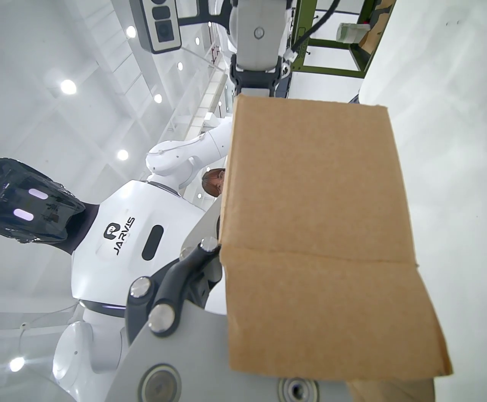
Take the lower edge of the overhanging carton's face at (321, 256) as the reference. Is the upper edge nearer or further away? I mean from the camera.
further away
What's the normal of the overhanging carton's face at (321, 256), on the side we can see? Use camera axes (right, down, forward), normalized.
[-0.02, -0.44, -0.90]
